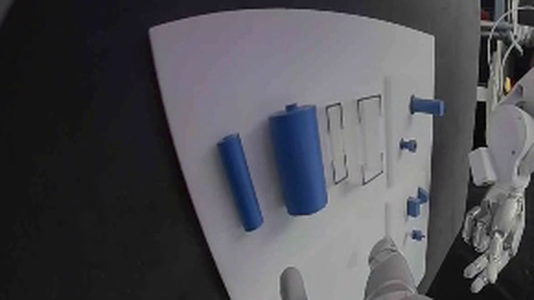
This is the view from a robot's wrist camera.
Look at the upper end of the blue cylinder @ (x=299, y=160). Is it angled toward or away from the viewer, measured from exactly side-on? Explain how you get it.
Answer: Ends: upper (x=291, y=105); lower (x=308, y=214)
Axis, lower to upper (right, down, forward): [-0.24, -0.94, -0.24]
Result: toward the viewer
